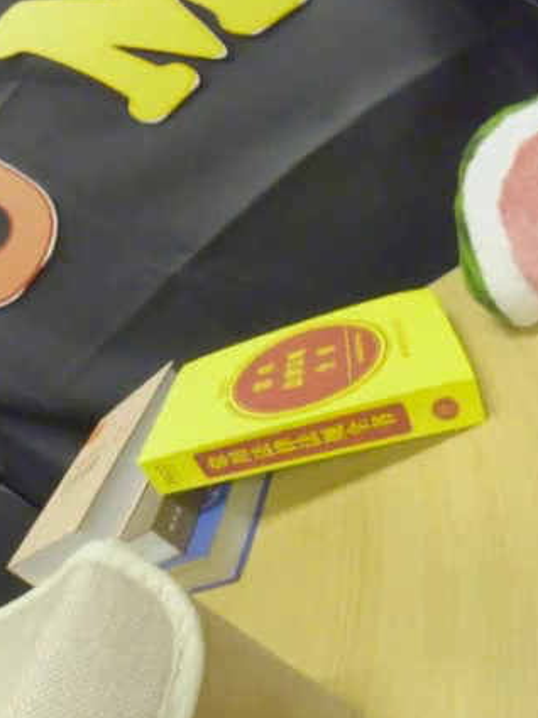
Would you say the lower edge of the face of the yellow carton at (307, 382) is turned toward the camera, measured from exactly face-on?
yes
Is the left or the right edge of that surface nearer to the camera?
the right edge
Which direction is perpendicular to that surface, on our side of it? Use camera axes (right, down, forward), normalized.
[-0.42, -0.80, -0.42]
